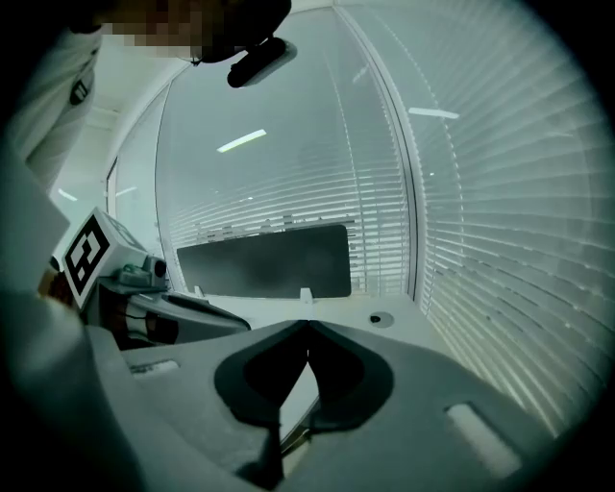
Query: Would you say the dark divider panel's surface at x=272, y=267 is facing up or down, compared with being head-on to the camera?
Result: Down
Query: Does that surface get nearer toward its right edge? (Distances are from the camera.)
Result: Yes
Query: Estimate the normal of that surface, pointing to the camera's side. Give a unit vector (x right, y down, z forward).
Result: (-0.20, 0.20, -0.96)
